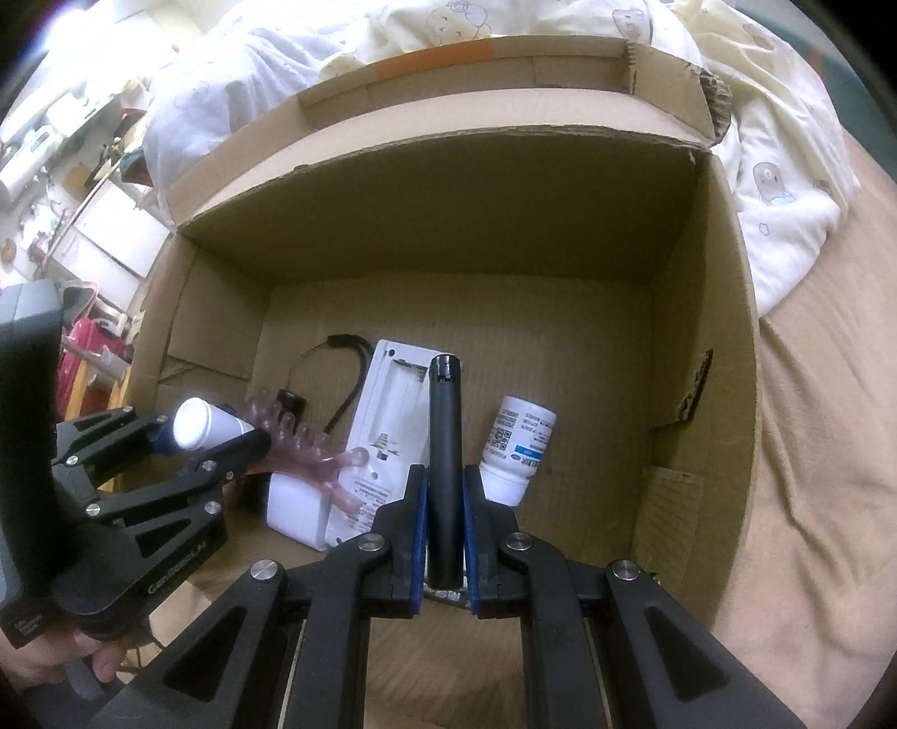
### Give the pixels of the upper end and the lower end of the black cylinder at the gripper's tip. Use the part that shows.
<445, 353> and <446, 597>

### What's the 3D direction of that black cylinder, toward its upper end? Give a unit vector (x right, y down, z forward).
[-0.01, -0.90, 0.44]

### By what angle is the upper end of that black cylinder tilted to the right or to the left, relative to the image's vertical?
0 degrees.

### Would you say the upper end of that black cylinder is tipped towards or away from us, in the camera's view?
Away.

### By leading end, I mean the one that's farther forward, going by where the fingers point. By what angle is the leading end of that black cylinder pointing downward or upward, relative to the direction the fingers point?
Up by 53 degrees.

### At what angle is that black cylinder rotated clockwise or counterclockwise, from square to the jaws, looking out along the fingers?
0 degrees.

